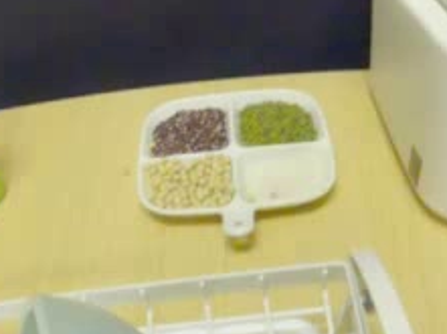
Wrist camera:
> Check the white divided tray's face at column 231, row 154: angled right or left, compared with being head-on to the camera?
Left.
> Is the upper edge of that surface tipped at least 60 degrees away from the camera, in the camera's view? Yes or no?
No.
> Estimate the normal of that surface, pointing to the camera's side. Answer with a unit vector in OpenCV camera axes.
x=-0.13, y=-0.77, z=-0.63
